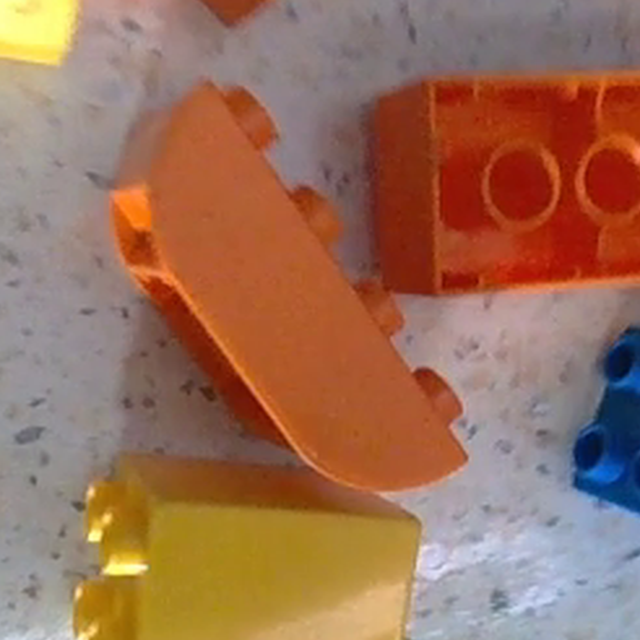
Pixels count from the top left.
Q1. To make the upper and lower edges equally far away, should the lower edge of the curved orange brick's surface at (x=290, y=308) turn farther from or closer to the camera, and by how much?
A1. Turn it 3° closer to the camera.

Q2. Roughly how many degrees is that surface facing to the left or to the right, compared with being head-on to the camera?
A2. 19° right.

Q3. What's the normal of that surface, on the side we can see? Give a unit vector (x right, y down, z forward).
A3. [0.35, 0.07, -0.94]

